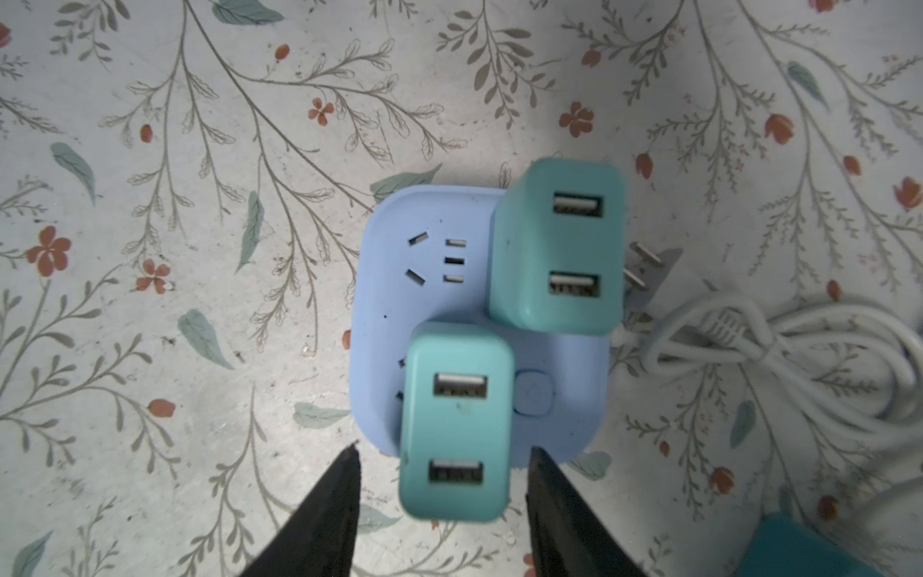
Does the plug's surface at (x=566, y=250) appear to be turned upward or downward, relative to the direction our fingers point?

Up.

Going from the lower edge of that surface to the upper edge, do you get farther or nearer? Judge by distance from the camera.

Farther.

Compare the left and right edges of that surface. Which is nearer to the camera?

Left.

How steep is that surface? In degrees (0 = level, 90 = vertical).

2°.

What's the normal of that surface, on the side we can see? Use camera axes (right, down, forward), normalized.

[0.08, -0.07, -0.99]

